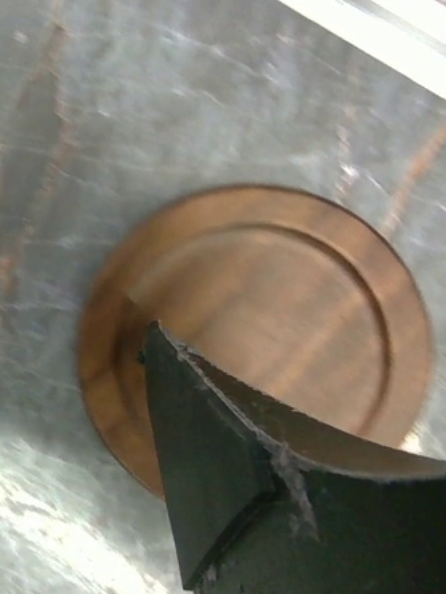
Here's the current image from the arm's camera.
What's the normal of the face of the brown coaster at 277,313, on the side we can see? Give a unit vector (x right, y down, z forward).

x=0.15, y=0.12, z=-0.98

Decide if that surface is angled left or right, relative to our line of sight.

Right.

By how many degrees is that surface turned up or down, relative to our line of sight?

Down by 9°.

